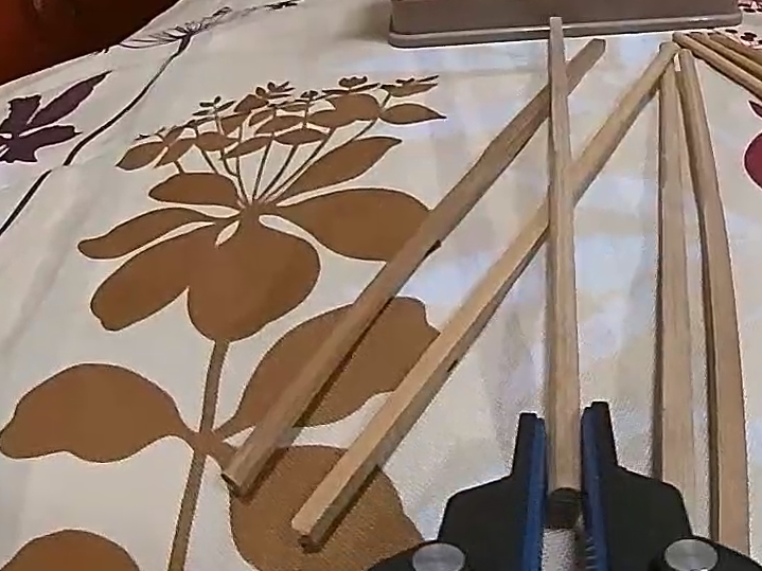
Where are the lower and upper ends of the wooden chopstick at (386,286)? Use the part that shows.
(229,487) and (554,93)
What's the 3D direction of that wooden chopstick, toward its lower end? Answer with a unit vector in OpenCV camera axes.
x=-0.54, y=0.63, z=-0.56
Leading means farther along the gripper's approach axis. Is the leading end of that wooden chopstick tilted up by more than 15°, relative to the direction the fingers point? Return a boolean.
true
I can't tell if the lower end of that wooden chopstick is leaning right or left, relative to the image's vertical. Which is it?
left
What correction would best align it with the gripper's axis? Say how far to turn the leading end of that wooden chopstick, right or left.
turn it left by 24°
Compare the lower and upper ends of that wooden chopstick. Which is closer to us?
the lower end
